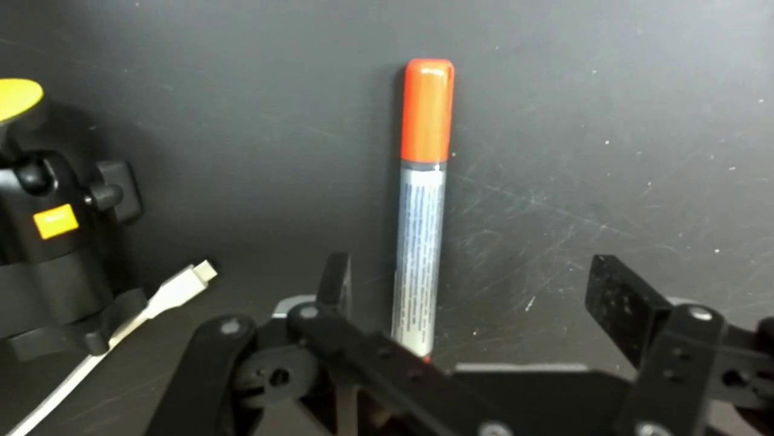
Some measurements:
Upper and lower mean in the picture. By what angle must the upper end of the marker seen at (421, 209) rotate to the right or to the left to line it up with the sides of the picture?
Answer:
Turn it left by 3°
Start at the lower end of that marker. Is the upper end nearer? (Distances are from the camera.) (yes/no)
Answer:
Yes
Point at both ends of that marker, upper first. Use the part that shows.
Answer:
(430, 59) and (413, 356)
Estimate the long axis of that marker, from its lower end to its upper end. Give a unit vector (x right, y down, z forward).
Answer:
(0.03, -0.94, -0.35)
